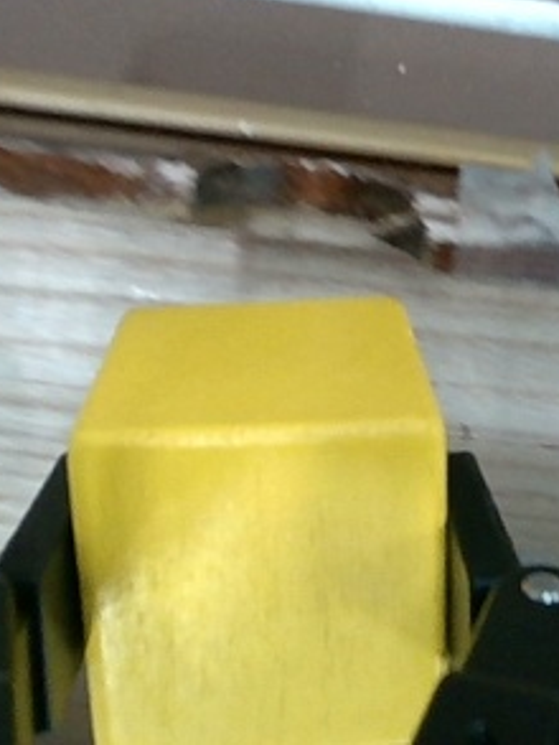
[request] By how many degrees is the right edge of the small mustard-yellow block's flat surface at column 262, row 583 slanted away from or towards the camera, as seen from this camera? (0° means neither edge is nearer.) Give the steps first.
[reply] Normal (right, down, forward): [-0.01, 0.36, -0.93]
Result: 2 degrees towards
